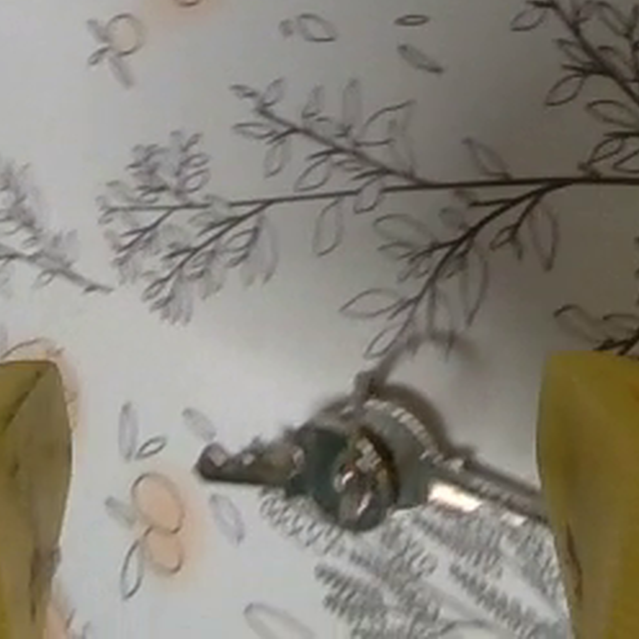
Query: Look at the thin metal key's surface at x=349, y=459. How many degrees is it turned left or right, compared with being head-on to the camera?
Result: 33 degrees left
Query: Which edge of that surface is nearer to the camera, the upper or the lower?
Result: the upper edge
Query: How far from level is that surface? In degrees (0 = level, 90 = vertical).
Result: 1 degree
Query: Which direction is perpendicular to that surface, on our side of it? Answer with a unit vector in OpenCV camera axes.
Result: (-0.53, 0.25, -0.81)
